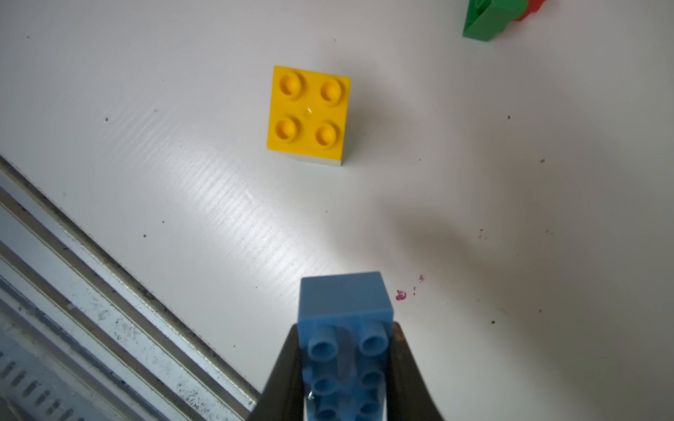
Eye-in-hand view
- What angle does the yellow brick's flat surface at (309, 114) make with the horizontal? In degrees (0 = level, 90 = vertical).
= 3°
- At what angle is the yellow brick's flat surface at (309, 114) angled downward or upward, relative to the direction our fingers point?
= upward by 21°
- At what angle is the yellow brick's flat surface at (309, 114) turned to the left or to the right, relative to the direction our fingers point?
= to the right by 1°
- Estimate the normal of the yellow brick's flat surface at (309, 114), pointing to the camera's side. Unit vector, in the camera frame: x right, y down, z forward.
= [-0.01, 0.11, -0.99]
